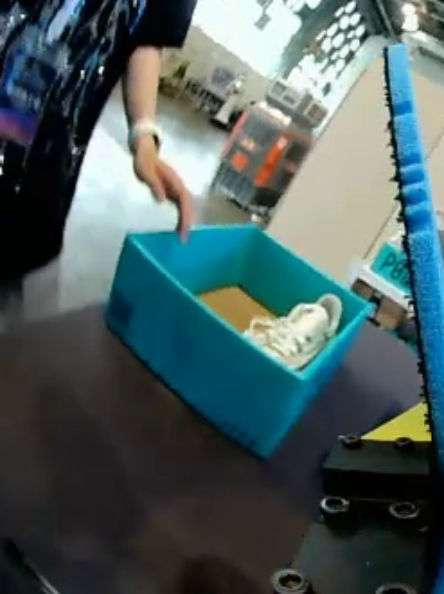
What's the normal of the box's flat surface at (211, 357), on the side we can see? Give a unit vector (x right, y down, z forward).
[-0.57, 0.21, -0.79]

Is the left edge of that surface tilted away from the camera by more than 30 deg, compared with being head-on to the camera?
yes

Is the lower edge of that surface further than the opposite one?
yes

